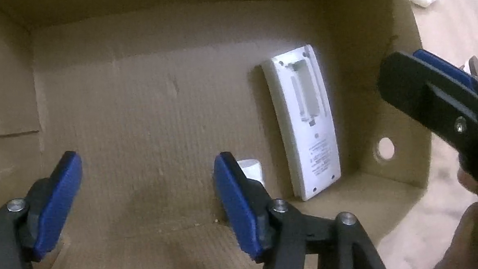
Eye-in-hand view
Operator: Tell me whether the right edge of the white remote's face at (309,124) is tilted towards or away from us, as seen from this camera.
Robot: away
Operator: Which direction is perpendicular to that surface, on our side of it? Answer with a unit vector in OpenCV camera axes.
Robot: (0.38, 0.07, -0.92)
